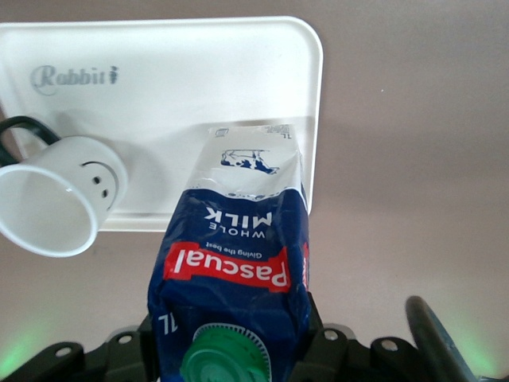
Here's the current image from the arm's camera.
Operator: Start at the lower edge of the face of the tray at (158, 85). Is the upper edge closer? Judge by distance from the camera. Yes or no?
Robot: yes
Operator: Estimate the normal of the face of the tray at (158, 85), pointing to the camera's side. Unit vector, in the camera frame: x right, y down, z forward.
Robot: (-0.04, 0.50, -0.86)
